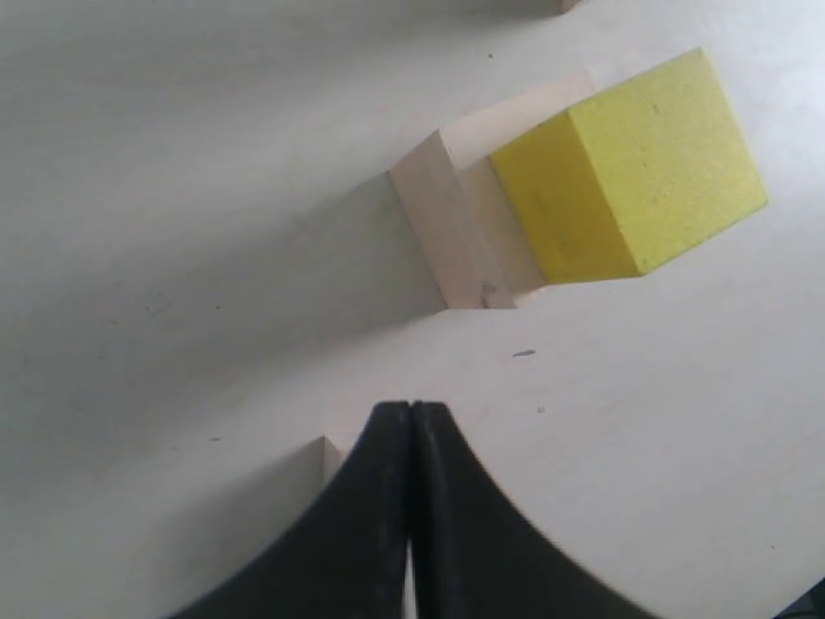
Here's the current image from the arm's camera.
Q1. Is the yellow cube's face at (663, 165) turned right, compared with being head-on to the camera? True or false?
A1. true

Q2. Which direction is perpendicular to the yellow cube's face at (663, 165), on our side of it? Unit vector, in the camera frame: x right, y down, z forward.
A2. [0.30, -0.03, -0.95]

